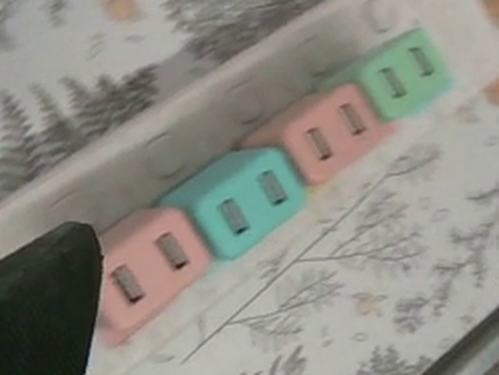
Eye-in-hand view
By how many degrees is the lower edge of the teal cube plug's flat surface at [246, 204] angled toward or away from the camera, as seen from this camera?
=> 1° toward
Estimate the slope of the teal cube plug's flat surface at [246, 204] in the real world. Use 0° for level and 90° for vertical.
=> 4°
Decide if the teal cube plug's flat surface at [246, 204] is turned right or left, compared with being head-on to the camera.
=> right
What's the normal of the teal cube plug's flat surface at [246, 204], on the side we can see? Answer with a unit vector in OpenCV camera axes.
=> [0.45, -0.04, -0.89]
